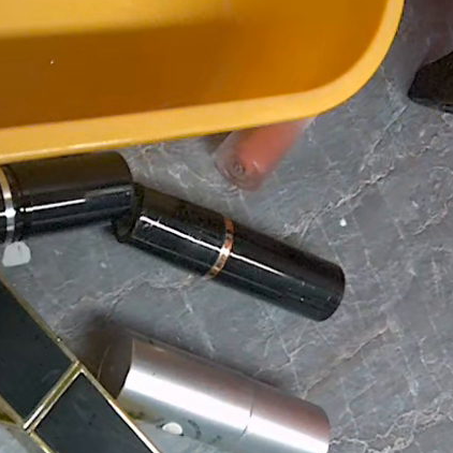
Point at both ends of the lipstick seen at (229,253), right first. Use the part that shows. (341,299) and (121,208)
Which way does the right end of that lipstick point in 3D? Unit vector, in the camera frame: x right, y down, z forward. (0.80, 0.33, 0.50)
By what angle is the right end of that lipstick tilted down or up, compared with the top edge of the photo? 23° down
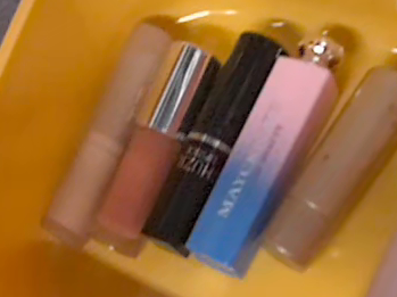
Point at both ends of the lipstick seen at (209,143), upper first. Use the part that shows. (263,34) and (160,243)
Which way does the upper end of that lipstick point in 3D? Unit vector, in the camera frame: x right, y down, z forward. (0.44, -0.87, 0.23)
